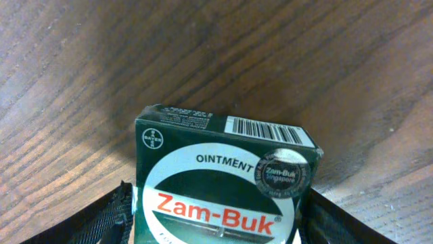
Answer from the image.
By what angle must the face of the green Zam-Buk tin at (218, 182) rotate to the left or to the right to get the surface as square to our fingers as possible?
Turn it to the right by 8 deg.
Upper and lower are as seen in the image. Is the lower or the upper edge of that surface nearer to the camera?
The upper edge.
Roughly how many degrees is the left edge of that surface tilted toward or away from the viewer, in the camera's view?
Away from the viewer by 8 deg.
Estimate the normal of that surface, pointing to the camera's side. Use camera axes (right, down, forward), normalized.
[-0.14, 0.26, -0.96]
